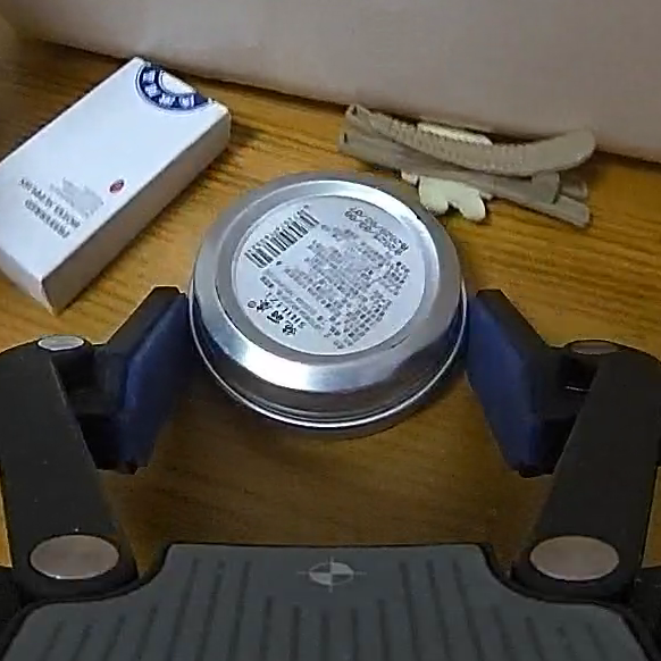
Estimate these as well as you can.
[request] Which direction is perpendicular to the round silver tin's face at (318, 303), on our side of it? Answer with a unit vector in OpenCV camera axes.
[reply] (-0.01, -0.45, -0.89)
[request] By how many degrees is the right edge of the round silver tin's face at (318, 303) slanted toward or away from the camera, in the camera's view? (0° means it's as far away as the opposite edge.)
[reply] toward by 1°
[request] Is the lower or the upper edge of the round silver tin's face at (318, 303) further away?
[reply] upper
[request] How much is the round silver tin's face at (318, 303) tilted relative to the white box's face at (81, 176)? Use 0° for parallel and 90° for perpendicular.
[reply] 2°
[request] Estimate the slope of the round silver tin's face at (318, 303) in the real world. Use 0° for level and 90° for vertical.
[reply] 2°
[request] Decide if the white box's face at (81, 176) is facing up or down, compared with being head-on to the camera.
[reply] up
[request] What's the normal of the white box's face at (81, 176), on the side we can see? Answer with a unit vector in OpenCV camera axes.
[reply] (0.01, -0.47, -0.88)
